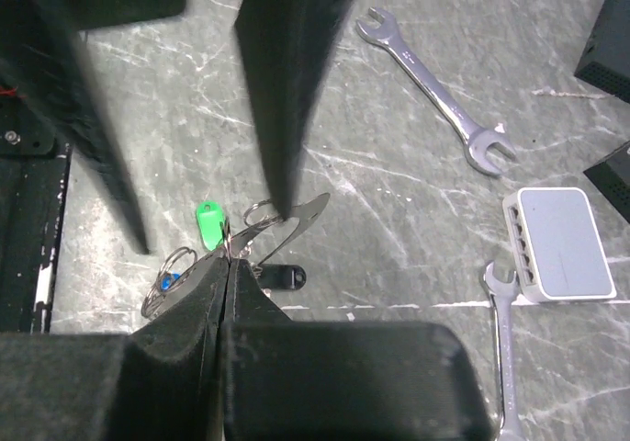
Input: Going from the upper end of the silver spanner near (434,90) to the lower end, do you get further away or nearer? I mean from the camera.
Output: nearer
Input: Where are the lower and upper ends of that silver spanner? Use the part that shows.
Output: (504,172) and (366,11)
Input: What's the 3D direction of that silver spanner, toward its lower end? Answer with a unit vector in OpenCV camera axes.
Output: (0.56, 0.82, -0.14)
